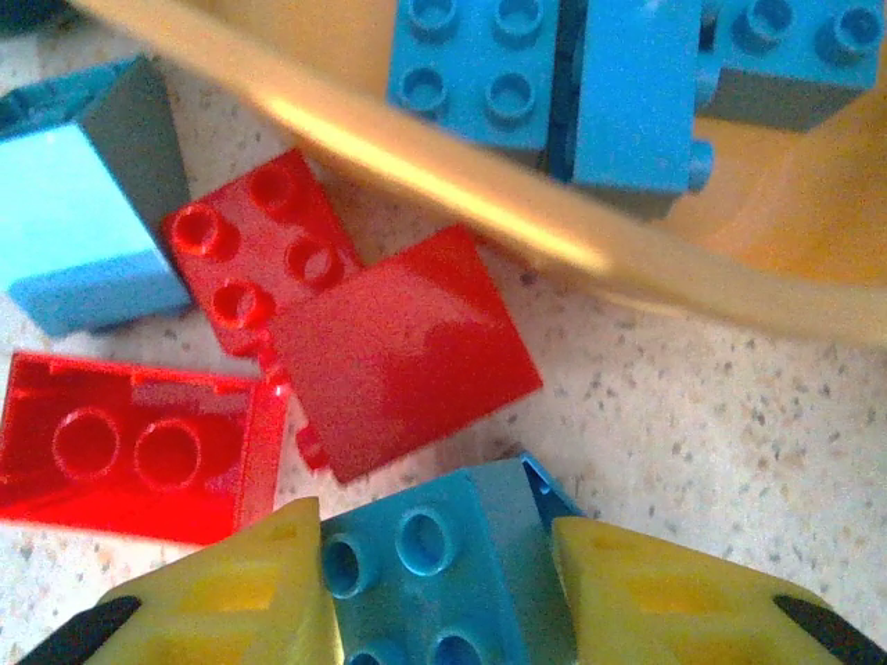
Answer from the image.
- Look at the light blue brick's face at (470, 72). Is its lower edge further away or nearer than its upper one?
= Nearer.
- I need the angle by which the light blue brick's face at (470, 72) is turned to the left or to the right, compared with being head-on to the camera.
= 3 degrees to the left.
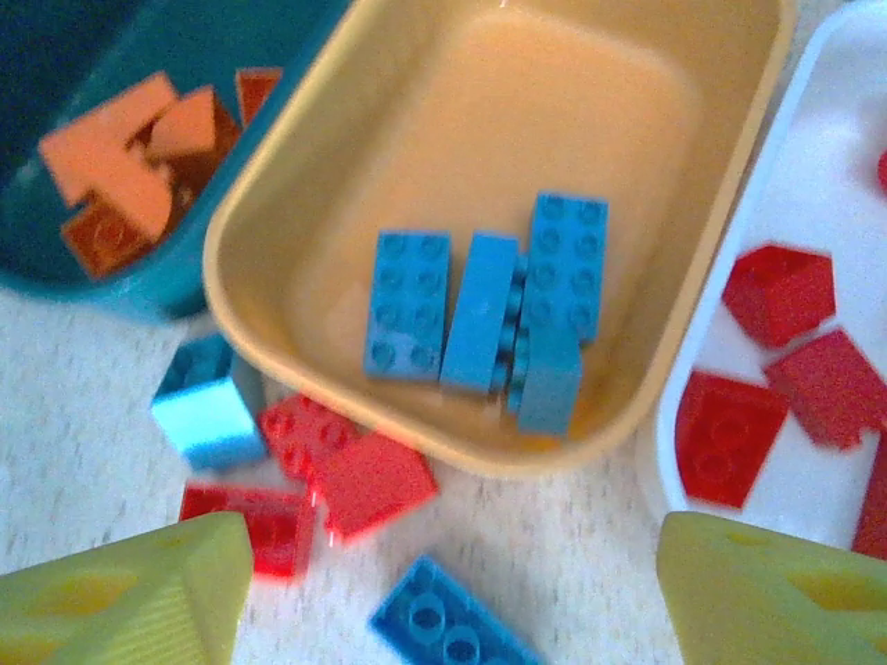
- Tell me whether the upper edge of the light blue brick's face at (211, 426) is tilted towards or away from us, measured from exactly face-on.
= Towards us.
